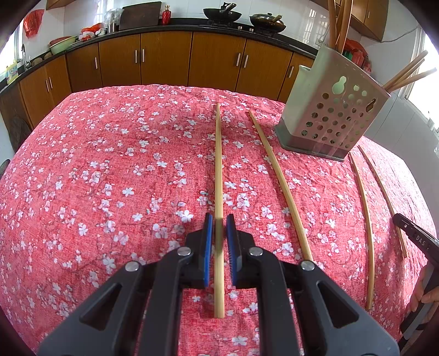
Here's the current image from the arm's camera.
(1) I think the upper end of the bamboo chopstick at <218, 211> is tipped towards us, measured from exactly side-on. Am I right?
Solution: no
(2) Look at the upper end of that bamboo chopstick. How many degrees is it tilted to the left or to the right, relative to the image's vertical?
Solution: 0°
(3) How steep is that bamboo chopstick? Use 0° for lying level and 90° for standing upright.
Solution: 0°
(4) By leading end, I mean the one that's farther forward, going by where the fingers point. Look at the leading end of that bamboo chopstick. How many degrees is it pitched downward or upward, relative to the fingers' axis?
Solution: upward by 36°
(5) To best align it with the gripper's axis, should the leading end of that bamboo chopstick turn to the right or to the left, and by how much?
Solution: 0°
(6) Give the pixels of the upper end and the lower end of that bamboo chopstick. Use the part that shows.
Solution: <218, 103> and <219, 317>
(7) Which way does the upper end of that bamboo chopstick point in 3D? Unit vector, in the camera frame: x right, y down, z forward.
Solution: [-0.01, -0.78, 0.63]
